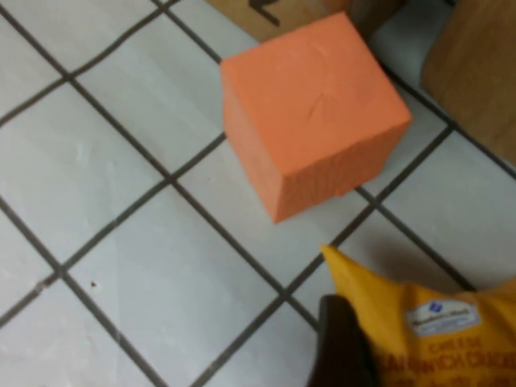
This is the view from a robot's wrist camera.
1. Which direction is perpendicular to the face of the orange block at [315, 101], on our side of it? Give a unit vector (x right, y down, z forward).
(0.03, -0.33, -0.94)
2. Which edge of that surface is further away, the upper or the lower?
Upper
